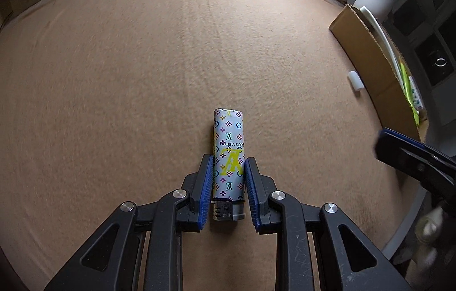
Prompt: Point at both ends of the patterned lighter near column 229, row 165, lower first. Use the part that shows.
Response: column 228, row 220 and column 229, row 108

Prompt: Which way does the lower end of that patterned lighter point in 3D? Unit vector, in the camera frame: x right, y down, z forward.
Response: [-0.01, 0.97, -0.26]

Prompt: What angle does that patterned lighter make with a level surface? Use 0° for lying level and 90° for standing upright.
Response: 3°

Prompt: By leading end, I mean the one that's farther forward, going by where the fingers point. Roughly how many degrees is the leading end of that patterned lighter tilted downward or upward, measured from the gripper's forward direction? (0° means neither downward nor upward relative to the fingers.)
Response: 49° upward

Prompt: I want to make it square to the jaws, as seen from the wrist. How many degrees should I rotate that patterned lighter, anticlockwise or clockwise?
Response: turn it 1° anticlockwise

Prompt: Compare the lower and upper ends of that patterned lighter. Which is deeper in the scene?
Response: the upper end

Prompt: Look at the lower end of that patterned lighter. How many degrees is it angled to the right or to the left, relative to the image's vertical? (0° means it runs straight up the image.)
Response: 0°

